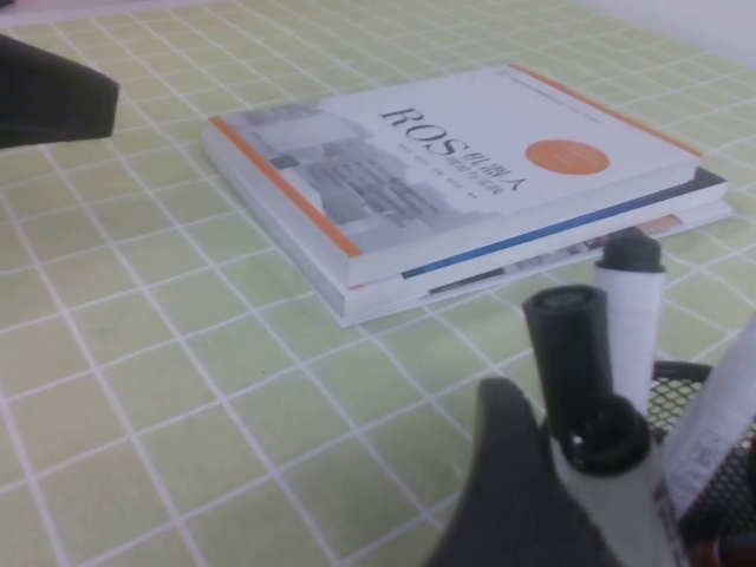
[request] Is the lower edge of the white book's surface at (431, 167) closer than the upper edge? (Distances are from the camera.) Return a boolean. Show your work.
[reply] Normal (right, down, forward): (0.06, -0.80, -0.59)
Result: True
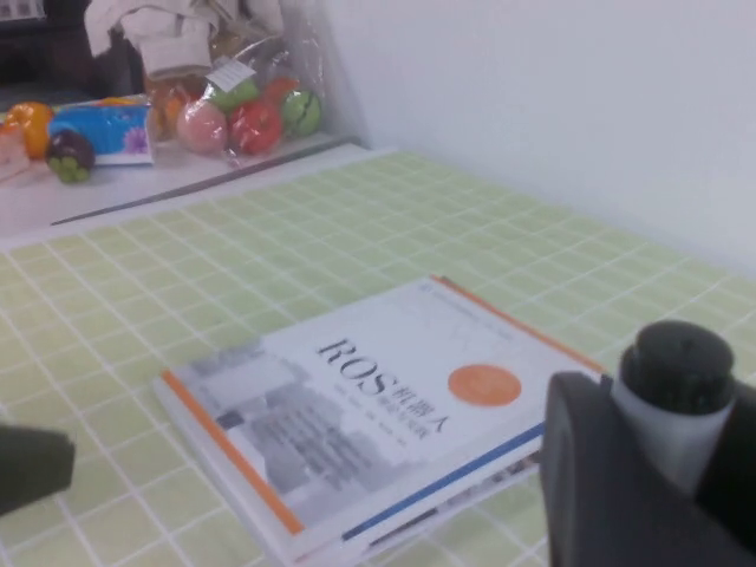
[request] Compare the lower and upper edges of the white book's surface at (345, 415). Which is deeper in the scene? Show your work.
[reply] Normal (right, down, forward): (0.02, -0.88, -0.48)
Result: The upper edge.
